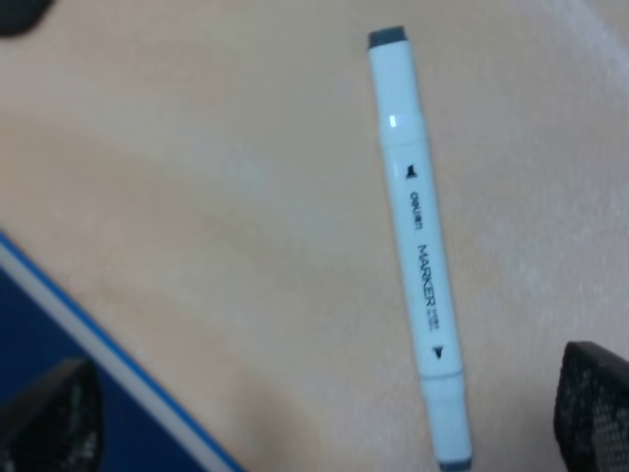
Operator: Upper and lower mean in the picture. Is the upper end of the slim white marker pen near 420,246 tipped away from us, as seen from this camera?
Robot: No
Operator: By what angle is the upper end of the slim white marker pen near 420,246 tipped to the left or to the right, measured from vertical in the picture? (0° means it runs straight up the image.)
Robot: To the left by 10 deg
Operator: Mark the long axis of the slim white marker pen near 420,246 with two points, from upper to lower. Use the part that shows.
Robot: 384,29 and 459,470
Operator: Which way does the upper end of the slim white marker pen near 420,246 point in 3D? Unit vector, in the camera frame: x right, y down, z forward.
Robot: (-0.19, -0.97, -0.13)
